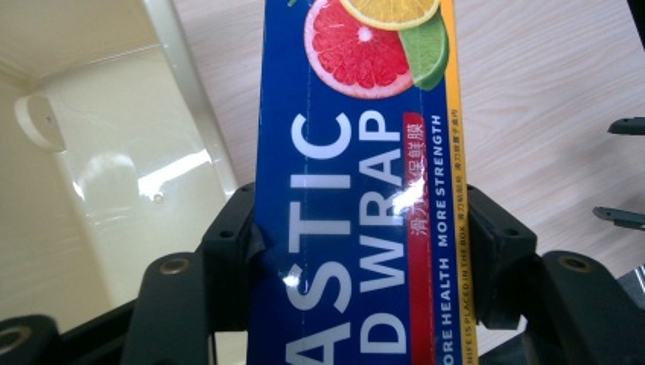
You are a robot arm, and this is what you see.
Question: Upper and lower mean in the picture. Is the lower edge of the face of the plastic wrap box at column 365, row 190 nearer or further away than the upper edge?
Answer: nearer

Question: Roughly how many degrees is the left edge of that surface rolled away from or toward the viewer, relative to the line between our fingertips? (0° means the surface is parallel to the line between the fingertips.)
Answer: 0 degrees

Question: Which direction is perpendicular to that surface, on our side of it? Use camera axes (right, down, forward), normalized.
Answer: x=0.00, y=-0.20, z=-0.98

